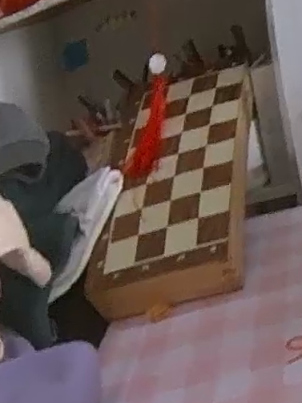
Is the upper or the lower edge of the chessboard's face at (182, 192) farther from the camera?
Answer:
The upper edge
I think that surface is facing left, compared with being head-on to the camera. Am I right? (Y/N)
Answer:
Y
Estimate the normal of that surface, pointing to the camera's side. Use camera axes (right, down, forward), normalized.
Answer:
(-0.41, -0.66, -0.63)
